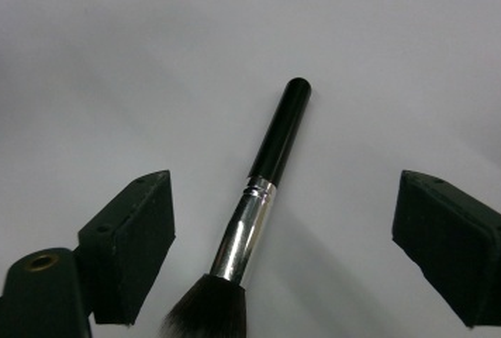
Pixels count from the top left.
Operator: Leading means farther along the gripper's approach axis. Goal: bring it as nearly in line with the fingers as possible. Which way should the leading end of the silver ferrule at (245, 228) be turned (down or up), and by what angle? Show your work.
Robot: Ends: upper (263, 179); lower (226, 280)
Axis, lower to upper (right, down, forward): x=0.32, y=-0.79, z=0.52
Fingers: x=0.02, y=-0.31, z=0.95
Result: turn it down by 38°
